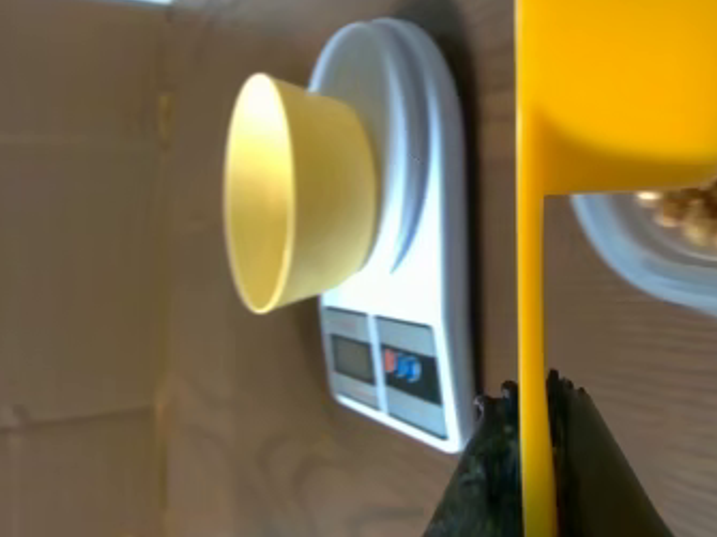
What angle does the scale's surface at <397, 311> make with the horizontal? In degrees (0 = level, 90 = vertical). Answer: 7 degrees
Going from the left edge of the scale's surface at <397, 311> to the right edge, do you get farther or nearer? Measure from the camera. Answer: nearer
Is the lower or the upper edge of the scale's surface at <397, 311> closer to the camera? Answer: upper
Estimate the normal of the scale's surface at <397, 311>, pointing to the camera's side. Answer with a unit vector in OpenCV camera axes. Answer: [-0.91, 0.15, -0.39]
